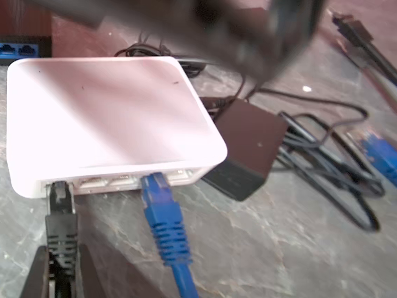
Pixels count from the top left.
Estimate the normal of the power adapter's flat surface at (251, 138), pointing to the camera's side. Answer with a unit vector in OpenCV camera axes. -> [0.47, -0.51, -0.72]
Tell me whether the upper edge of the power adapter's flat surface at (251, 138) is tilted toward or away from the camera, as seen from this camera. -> Away
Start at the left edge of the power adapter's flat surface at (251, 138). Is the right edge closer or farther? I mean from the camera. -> Farther
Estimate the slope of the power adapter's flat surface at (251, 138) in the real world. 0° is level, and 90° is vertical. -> 2°
